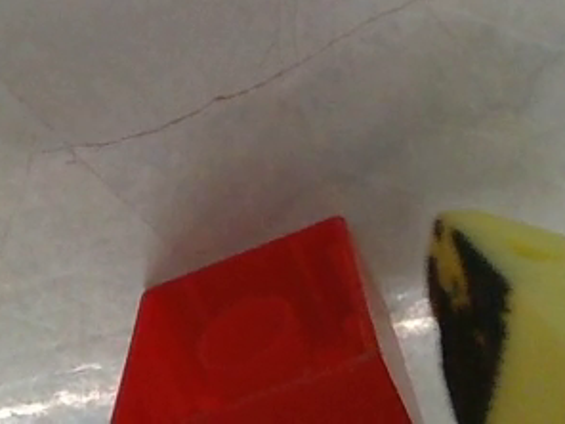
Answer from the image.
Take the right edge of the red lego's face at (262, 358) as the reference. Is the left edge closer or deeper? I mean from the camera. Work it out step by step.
Normal (right, down, forward): (-0.38, -0.83, -0.41)
Result: deeper
